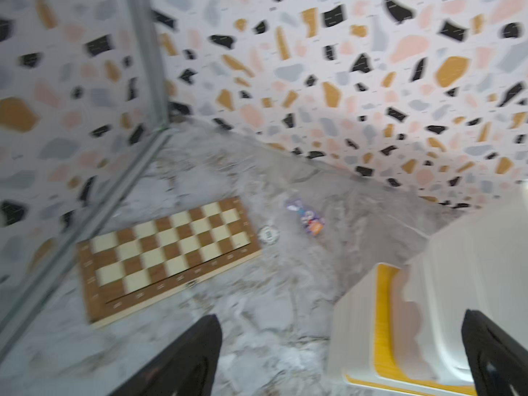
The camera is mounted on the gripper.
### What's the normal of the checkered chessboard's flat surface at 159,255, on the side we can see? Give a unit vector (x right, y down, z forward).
x=0.11, y=-0.55, z=-0.83

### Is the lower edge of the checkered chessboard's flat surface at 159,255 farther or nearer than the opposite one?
nearer

